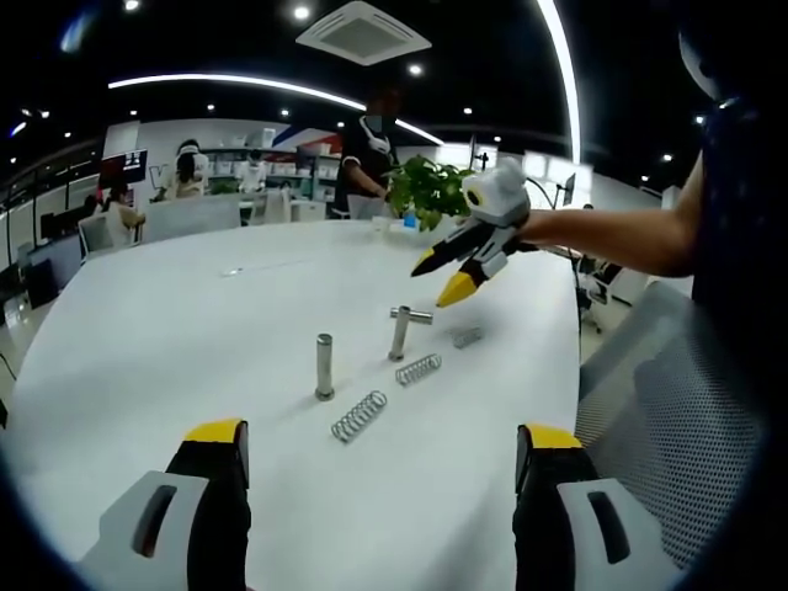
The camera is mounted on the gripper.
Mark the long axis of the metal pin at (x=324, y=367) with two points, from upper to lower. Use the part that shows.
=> (x=324, y=334) and (x=325, y=400)
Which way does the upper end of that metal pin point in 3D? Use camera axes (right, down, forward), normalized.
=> x=0.14, y=-0.91, z=-0.38
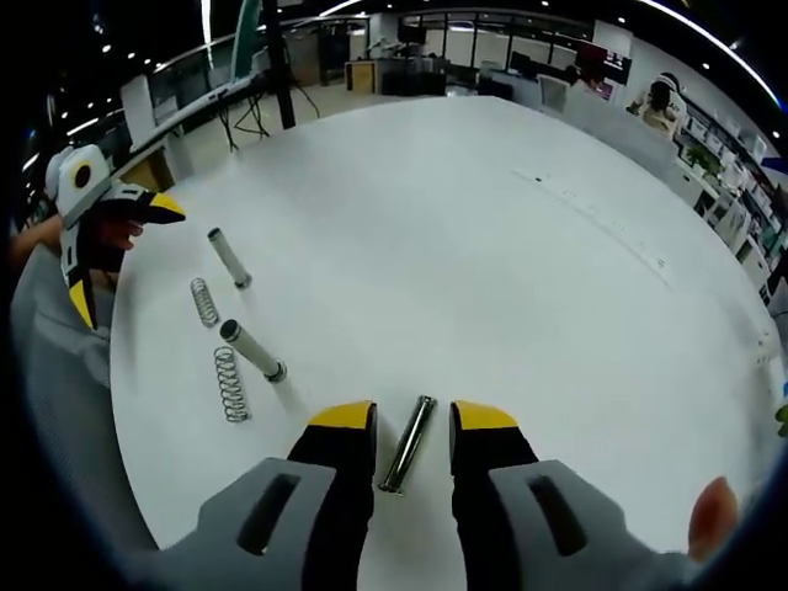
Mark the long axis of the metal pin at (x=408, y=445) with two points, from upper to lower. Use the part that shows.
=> (x=428, y=397) and (x=387, y=492)
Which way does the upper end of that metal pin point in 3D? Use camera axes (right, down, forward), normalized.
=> x=0.40, y=-0.74, z=0.54
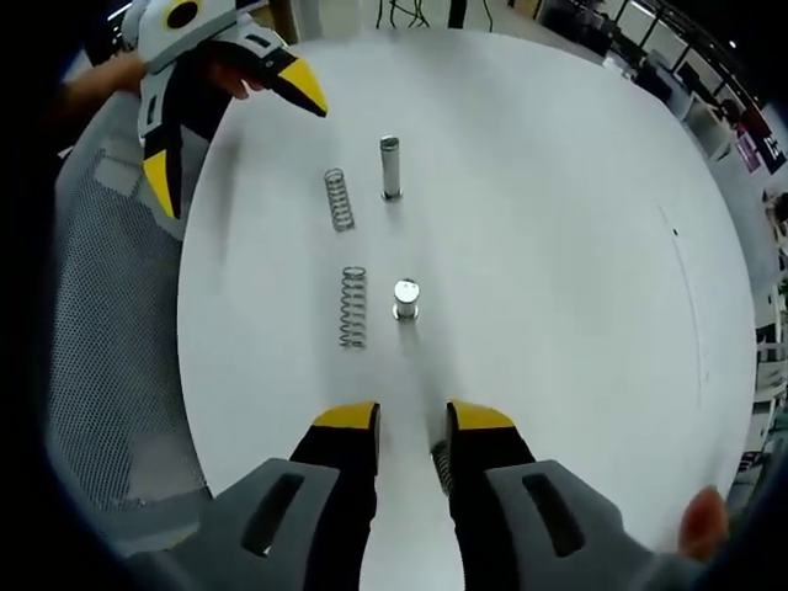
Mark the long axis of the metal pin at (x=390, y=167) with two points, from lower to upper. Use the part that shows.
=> (x=392, y=200) and (x=389, y=135)
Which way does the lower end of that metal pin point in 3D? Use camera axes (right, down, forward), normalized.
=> x=0.02, y=0.21, z=0.98
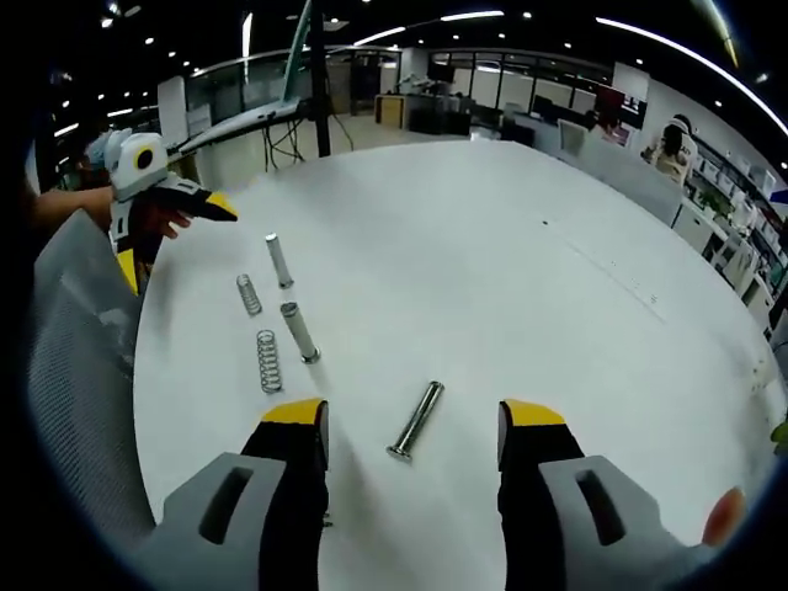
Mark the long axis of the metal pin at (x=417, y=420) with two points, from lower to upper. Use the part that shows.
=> (x=395, y=457) and (x=438, y=382)
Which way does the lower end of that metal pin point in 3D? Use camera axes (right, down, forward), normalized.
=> x=-0.50, y=0.64, z=-0.58
